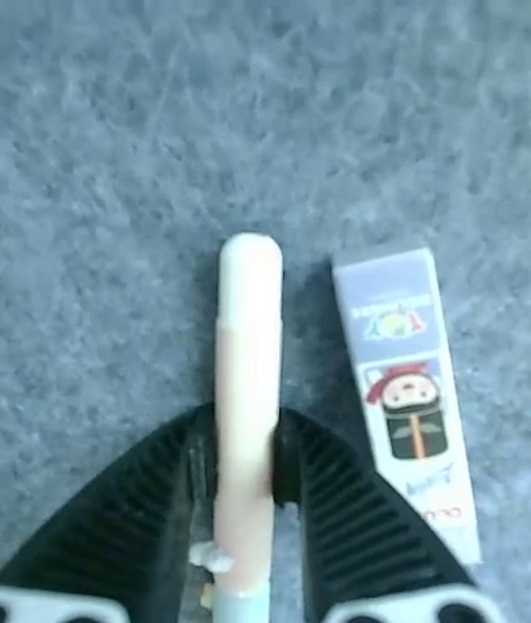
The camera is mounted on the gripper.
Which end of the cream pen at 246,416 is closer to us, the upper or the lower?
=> Upper.
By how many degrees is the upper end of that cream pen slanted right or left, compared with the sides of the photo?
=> 0 deg.
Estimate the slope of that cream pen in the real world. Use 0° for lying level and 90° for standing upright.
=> 6 deg.
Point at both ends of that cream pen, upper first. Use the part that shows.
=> 248,234 and 245,622
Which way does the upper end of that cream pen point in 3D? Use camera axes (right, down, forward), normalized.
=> (0.01, -0.98, -0.18)
